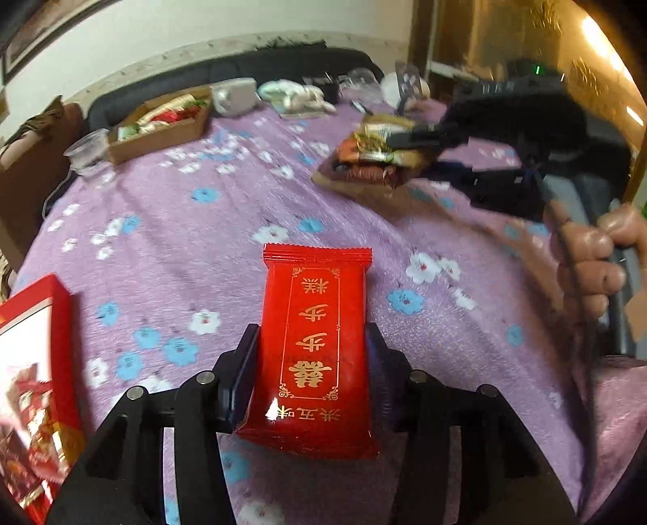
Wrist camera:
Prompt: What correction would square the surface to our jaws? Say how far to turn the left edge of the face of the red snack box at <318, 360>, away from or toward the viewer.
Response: turn it 1° toward the viewer

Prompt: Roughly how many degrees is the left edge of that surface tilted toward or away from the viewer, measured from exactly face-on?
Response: 1° toward

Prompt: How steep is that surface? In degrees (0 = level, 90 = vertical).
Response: 2°

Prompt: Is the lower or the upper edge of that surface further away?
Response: upper

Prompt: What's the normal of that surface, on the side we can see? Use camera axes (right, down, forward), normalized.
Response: x=0.03, y=-0.64, z=-0.77

